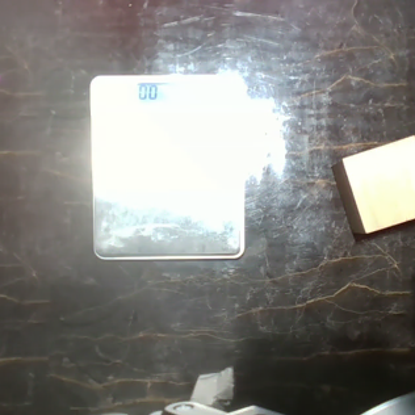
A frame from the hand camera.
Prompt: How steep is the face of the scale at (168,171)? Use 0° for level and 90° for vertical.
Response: 4°

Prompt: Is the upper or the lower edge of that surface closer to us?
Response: the lower edge

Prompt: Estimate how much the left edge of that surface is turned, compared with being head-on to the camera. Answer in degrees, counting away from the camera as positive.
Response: 5

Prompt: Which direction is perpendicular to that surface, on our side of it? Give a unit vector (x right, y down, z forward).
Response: (-0.02, -0.09, -1.00)

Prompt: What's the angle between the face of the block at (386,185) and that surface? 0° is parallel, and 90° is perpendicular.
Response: 6°

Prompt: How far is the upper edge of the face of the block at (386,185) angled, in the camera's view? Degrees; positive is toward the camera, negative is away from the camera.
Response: -5

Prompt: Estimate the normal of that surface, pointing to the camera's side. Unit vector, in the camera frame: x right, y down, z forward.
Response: (-0.11, -0.05, -0.99)

